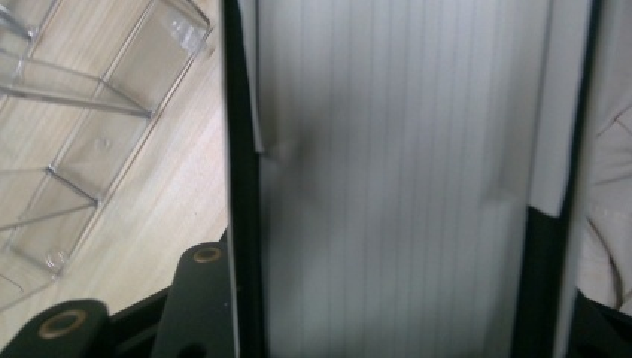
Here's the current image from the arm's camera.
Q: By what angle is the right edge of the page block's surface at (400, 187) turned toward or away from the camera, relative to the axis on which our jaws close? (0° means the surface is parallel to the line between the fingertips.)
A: 0 degrees.
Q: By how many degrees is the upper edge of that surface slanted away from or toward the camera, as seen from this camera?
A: 10 degrees toward.
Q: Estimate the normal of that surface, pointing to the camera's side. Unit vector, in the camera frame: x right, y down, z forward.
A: x=0.00, y=0.15, z=-0.99
